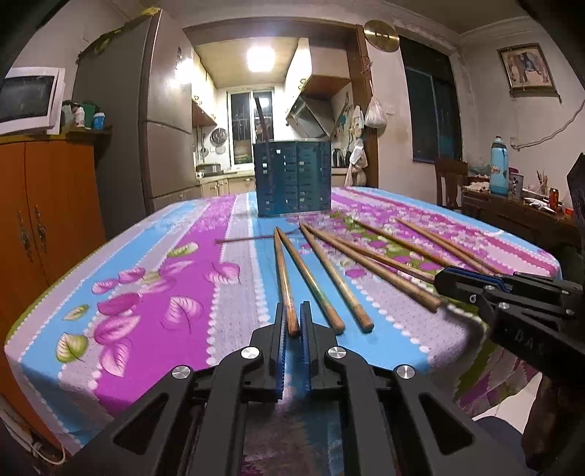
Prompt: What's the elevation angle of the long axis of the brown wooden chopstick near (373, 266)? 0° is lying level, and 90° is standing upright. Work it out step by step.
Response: Ends: left (306, 226); right (438, 308)
Axis, right to left (right, down, forward): (-0.35, -0.28, 0.89)
Up: (-0.05, -0.95, -0.31)
Result: 0°

